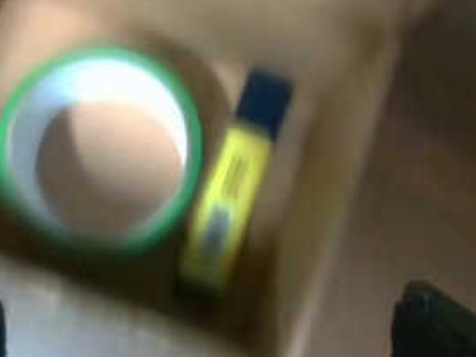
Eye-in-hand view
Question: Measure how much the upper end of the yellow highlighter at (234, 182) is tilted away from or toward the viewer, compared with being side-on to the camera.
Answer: Away by 7°

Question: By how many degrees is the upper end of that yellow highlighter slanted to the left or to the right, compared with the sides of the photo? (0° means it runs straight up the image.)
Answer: Right by 18°

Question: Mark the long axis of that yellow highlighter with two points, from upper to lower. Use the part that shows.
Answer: (269, 74) and (198, 295)

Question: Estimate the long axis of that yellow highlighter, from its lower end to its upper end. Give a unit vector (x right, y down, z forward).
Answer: (0.31, -0.94, 0.13)

